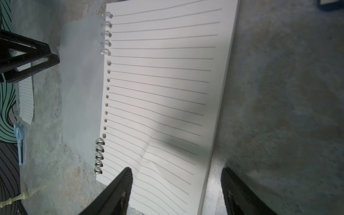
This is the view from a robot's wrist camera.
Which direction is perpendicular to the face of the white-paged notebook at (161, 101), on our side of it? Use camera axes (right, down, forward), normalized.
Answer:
[-0.49, 0.07, -0.87]
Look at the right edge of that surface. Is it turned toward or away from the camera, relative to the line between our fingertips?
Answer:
toward
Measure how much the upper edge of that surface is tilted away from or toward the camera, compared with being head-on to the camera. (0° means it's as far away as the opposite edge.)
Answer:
toward by 2°
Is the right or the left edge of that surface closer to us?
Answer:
right
